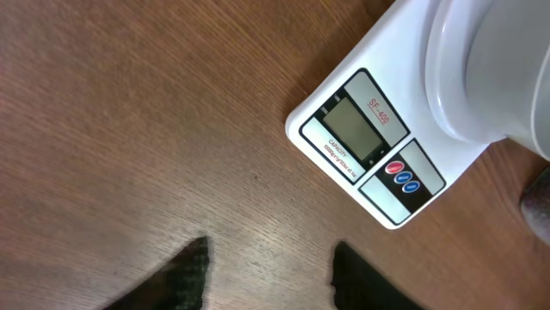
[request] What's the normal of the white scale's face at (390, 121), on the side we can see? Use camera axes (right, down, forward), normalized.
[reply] x=0.26, y=0.45, z=-0.86
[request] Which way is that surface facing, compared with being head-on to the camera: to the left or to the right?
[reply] to the right
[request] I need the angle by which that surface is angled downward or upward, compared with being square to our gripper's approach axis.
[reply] 1° downward
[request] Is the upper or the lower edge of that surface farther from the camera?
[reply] the lower edge
